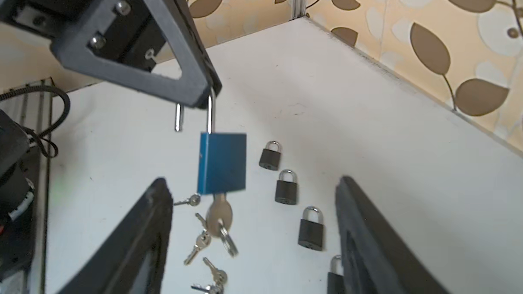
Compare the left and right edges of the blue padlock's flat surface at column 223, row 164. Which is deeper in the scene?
the right edge

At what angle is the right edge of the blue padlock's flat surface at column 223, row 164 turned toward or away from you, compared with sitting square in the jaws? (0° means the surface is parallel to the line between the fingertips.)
33° away from me

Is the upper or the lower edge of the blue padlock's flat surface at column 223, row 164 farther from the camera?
the lower edge

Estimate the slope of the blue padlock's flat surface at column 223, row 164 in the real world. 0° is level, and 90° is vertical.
56°

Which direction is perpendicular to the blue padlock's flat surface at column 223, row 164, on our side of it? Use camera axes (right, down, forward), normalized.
(0.57, 0.11, -0.82)

